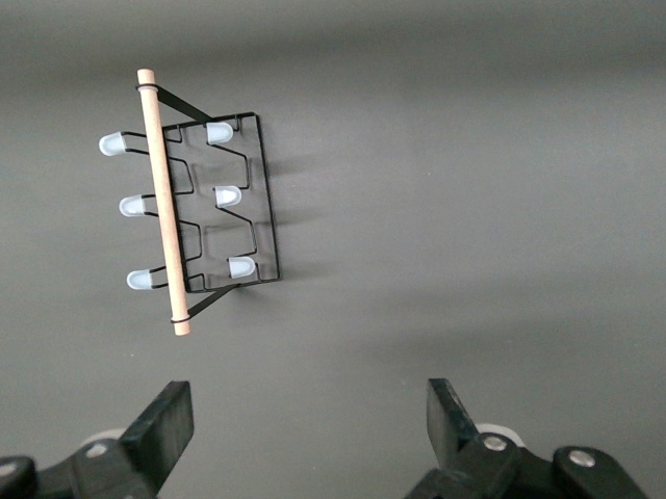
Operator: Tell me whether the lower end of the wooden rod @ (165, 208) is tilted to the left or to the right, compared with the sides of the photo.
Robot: to the right
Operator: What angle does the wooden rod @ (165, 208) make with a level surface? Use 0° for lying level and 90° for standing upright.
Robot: 4°
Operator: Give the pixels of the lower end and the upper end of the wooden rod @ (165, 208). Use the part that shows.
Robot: (184, 335) and (145, 69)
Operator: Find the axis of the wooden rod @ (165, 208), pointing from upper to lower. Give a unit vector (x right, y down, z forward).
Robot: (0.15, 0.99, -0.01)
